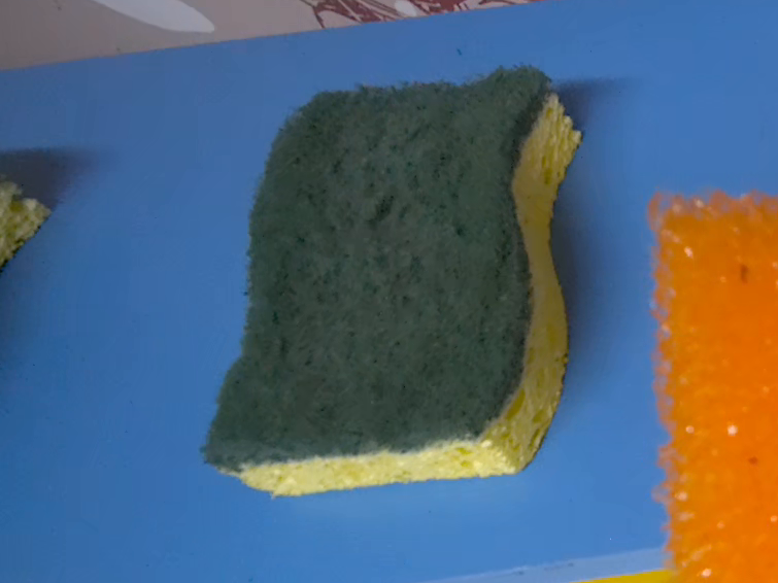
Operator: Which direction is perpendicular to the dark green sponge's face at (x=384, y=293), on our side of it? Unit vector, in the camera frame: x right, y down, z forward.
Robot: [-0.61, -0.54, -0.59]
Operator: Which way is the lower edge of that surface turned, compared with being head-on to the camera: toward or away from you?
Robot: toward
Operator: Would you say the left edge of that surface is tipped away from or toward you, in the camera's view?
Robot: away
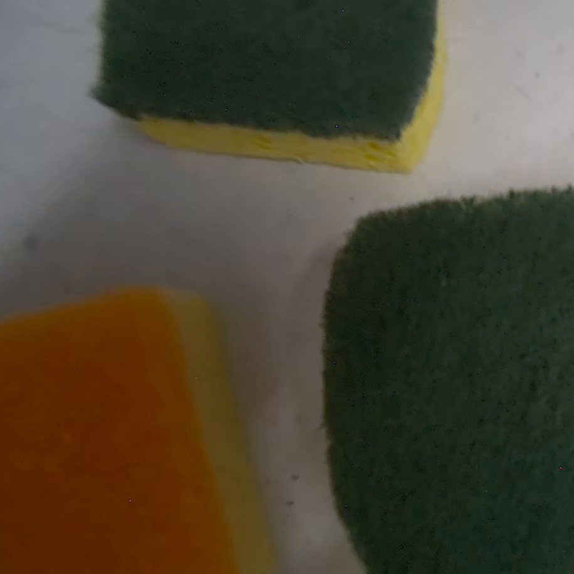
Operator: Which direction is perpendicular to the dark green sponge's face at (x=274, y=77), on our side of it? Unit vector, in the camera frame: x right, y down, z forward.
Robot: [-0.46, -0.12, -0.88]
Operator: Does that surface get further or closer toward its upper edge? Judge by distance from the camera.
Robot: further
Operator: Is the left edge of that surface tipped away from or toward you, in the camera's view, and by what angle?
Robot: 28 degrees away
